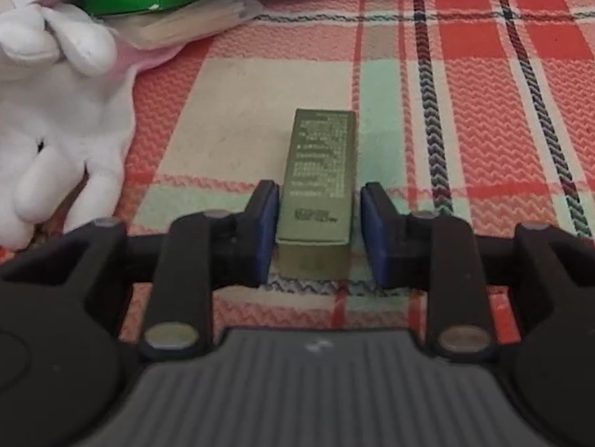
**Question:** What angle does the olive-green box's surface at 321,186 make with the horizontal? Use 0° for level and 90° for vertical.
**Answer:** 4 degrees.

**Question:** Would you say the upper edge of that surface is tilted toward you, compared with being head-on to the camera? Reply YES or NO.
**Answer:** NO

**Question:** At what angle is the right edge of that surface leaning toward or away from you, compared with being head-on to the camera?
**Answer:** Toward by 3 degrees.

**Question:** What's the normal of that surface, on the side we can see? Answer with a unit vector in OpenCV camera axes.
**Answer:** (-0.07, -0.64, -0.77)

